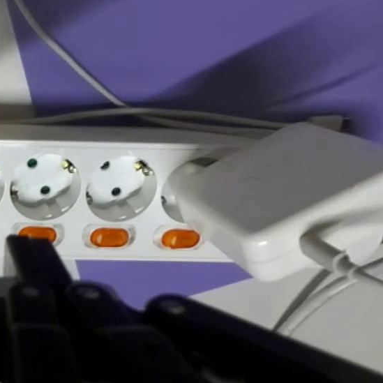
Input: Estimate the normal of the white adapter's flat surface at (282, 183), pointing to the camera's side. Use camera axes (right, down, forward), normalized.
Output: [-0.30, -0.80, -0.51]
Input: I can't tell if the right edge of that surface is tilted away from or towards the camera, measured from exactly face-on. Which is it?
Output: towards the camera
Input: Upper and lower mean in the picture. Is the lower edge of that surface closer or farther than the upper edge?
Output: closer
